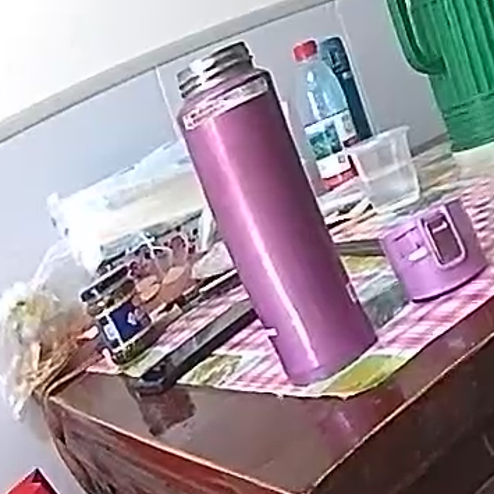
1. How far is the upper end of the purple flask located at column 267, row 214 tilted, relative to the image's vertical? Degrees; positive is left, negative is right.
22
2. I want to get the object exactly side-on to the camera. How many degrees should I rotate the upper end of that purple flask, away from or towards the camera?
Turn it away from the camera by 4°.
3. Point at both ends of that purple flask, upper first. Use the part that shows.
column 210, row 53 and column 337, row 371
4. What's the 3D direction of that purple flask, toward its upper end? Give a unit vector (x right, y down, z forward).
[-0.43, -0.90, -0.08]
